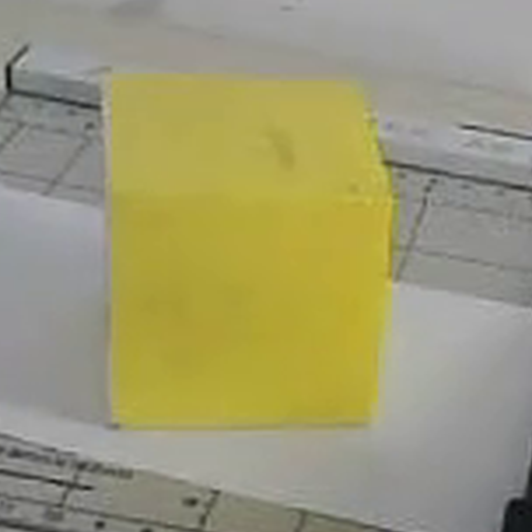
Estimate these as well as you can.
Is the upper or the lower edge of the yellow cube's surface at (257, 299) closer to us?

upper

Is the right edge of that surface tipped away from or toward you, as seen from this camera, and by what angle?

7 degrees away

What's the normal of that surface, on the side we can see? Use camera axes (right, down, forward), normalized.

x=0.11, y=0.47, z=-0.88

